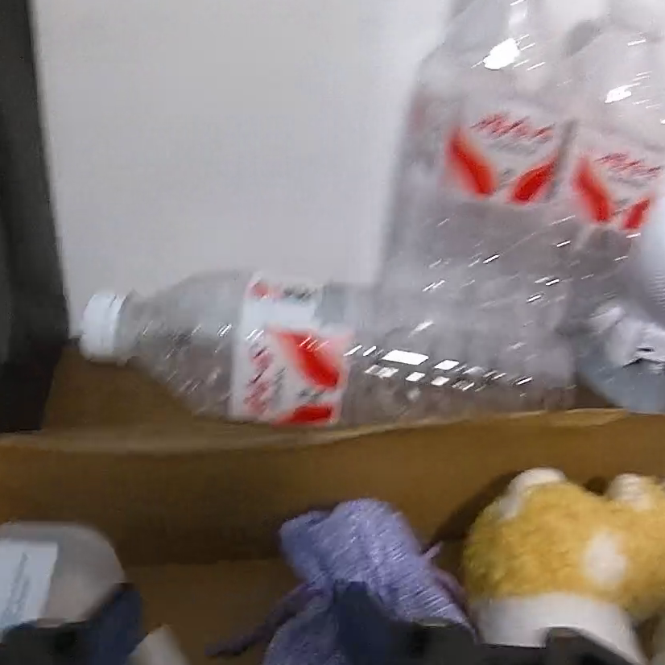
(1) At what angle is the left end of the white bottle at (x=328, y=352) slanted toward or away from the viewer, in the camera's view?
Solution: 0°
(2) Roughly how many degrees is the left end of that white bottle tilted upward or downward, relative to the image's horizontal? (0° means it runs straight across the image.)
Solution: 5° up
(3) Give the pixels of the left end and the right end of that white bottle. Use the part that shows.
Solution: (x=80, y=336) and (x=573, y=381)
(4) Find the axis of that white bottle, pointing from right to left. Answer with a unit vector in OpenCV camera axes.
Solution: (-1.00, -0.09, 0.00)
